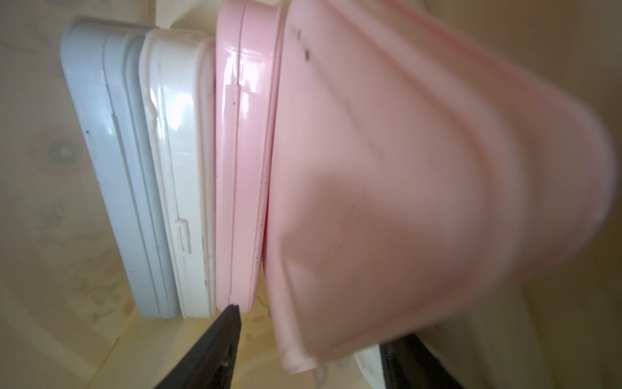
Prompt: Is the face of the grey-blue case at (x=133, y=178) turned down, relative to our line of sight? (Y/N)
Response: Y

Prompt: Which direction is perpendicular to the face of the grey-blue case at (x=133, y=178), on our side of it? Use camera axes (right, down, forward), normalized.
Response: [0.07, 0.48, -0.87]

